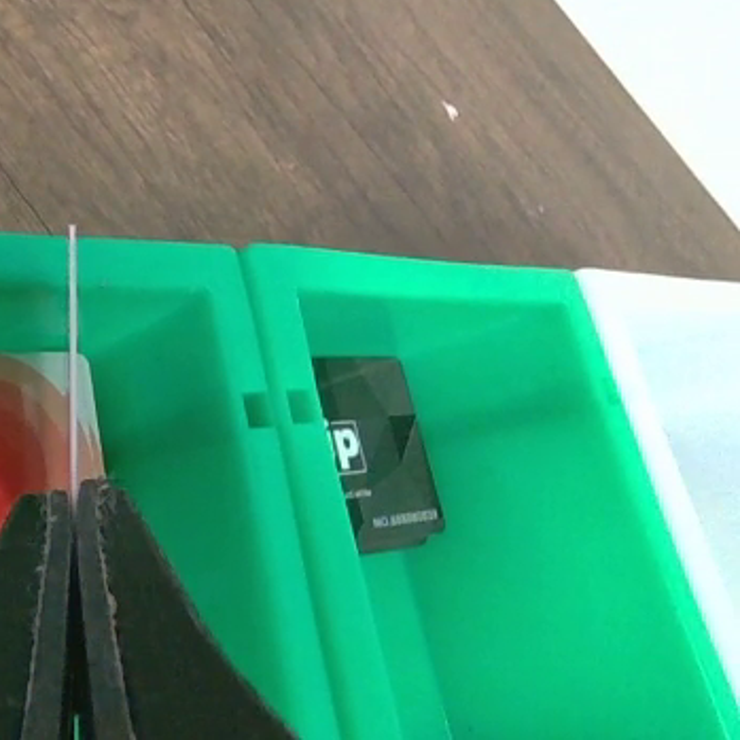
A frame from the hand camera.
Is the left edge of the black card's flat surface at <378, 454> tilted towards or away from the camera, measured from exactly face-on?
towards the camera

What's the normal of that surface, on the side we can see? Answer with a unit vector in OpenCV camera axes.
(0.71, -0.24, -0.66)

